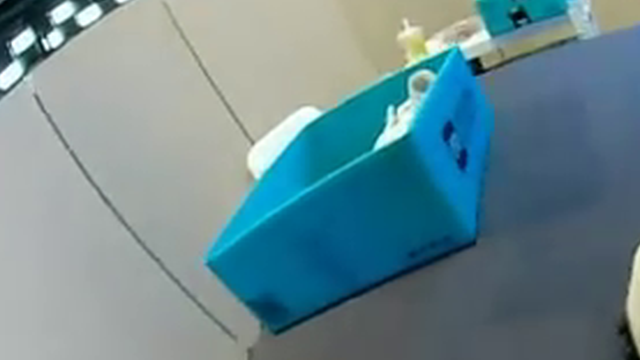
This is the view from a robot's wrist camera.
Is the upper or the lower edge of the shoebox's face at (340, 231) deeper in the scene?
the lower edge
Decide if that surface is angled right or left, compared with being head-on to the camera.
left
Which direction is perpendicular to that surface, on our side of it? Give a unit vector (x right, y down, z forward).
[-0.28, 0.49, -0.82]
